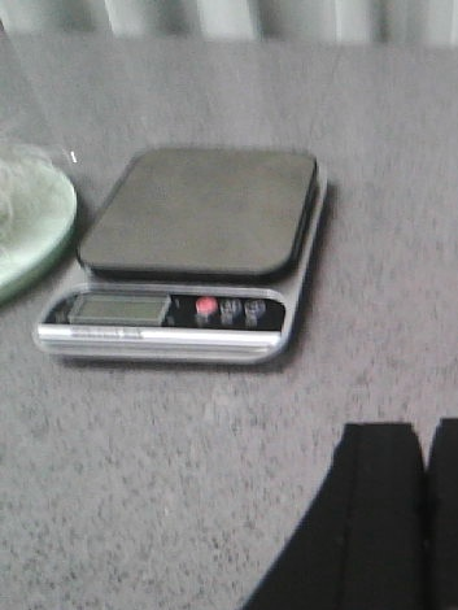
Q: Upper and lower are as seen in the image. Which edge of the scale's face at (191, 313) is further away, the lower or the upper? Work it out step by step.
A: Normal (right, down, forward): [-0.22, -0.62, -0.76]
Result: upper
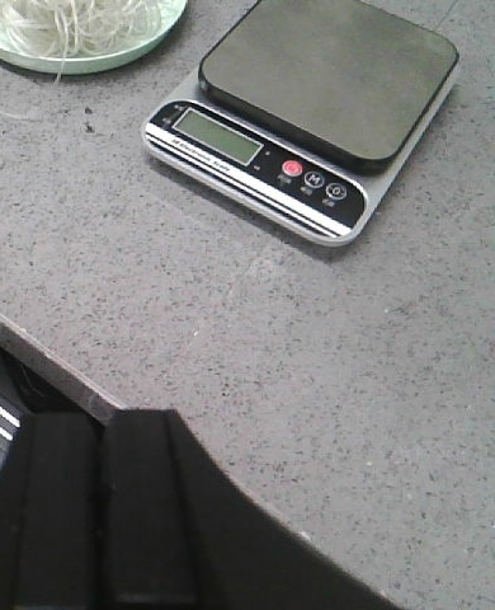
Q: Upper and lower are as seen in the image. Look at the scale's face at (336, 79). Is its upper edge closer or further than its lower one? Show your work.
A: Normal (right, down, forward): [0.24, -0.48, -0.84]
Result: further
